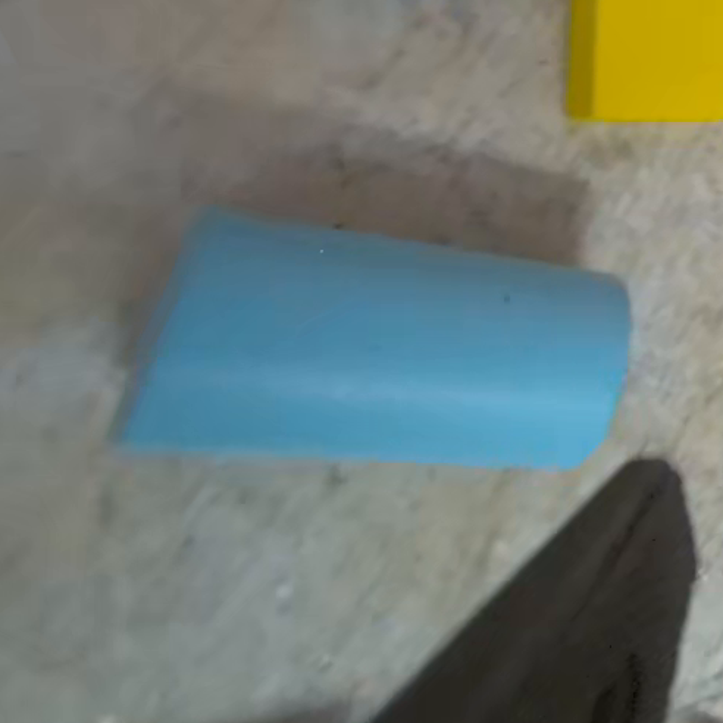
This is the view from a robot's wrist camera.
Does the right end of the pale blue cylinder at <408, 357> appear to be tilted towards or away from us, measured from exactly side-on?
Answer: Away
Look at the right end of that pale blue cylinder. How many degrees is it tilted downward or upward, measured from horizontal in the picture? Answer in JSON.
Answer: {"direction": "down", "degrees": 4}
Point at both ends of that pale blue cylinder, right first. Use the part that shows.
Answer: <625, 373> and <145, 338>
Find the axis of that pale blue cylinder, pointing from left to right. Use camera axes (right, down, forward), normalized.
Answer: [0.96, 0.18, 0.21]
